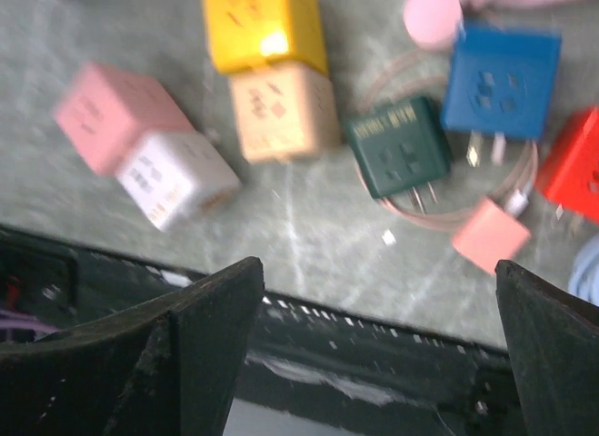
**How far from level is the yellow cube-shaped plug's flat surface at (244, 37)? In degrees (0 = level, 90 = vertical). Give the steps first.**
Normal (right, down, forward): x=-0.47, y=0.10, z=-0.88
Up: x=-0.42, y=0.22, z=-0.88
Result: 7 degrees.

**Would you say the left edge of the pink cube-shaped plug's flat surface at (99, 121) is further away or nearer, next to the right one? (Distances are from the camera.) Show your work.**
Normal (right, down, forward): x=-0.50, y=0.12, z=-0.86
Result: Further away.

